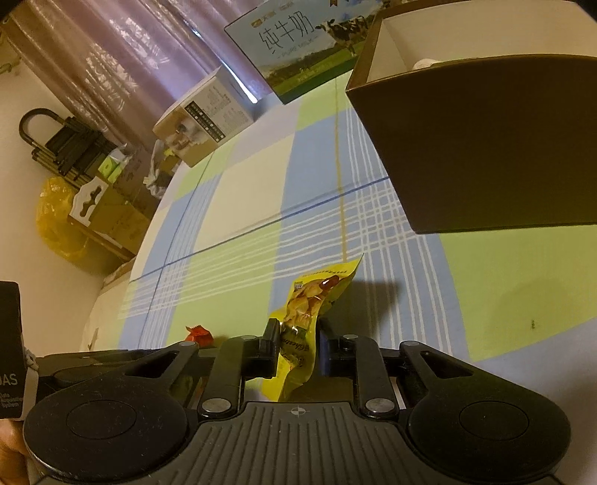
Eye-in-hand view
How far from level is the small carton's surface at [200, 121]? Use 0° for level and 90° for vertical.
90 degrees

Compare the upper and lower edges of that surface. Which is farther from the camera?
The lower edge

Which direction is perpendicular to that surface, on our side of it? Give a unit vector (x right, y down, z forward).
(0.13, 0.71, -0.69)

